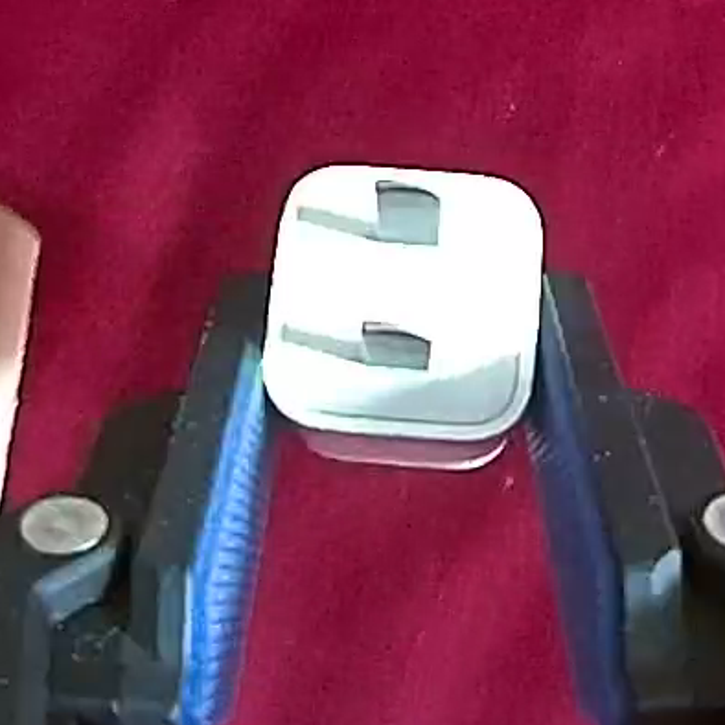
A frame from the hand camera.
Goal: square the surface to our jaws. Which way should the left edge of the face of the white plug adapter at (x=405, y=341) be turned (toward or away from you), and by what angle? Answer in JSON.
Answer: {"turn": "toward", "degrees": 5}
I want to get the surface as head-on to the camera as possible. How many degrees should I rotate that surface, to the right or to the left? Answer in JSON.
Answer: {"turn": "right", "degrees": 5}
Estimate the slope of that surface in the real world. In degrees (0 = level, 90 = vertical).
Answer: 3 degrees
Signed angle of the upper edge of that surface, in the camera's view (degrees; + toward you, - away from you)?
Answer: -5
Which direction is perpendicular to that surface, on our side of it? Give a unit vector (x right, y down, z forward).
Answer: [-0.12, -0.08, -0.99]
